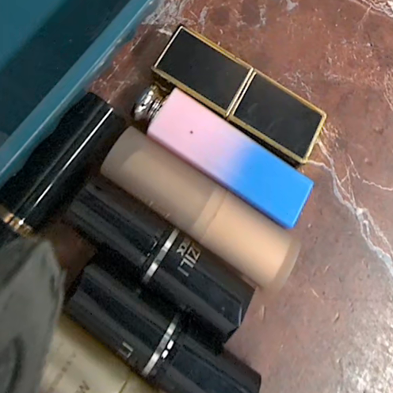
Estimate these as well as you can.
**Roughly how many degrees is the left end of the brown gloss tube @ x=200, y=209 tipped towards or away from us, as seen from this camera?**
0 degrees

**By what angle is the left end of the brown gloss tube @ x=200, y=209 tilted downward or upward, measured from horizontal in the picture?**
36 degrees upward

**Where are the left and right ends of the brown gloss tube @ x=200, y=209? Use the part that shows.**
x=113, y=145 and x=289, y=274

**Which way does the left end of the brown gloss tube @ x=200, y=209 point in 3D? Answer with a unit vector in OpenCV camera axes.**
[-0.83, -0.55, 0.02]

